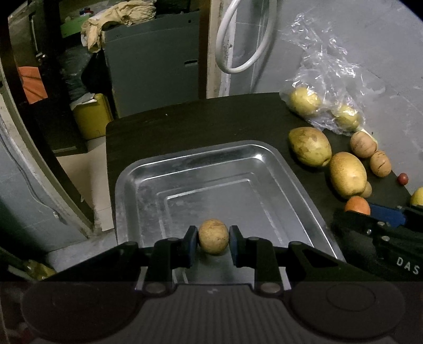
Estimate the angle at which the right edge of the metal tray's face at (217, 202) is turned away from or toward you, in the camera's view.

5° away from me.

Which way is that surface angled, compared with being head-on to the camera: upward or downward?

Upward.

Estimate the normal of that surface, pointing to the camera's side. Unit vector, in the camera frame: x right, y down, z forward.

(0.05, -0.65, -0.76)

